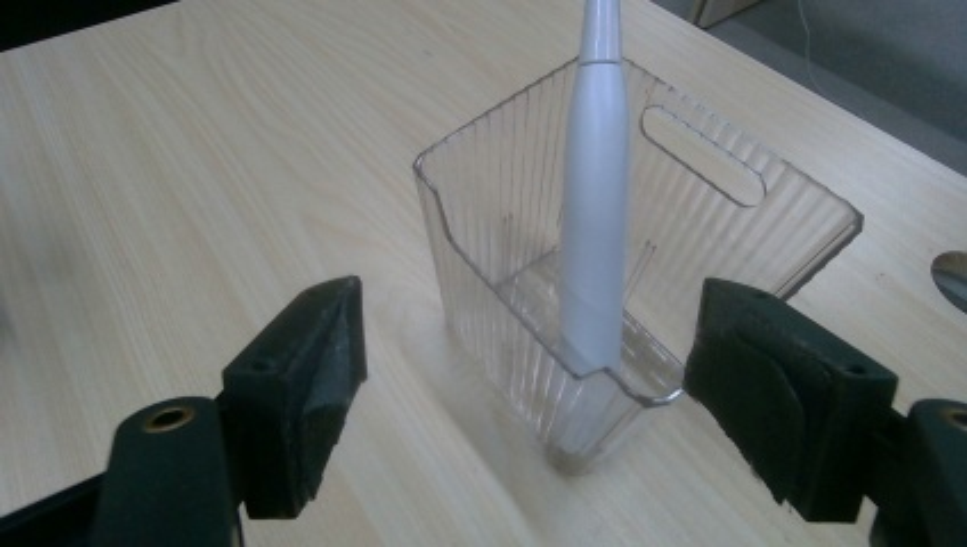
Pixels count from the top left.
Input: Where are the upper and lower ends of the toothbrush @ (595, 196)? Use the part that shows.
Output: (600, 0) and (591, 373)
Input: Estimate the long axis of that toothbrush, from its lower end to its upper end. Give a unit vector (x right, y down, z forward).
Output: x=-0.01, y=-0.99, z=-0.14
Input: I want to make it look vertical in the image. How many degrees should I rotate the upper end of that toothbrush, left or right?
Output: turn it 1 degree left
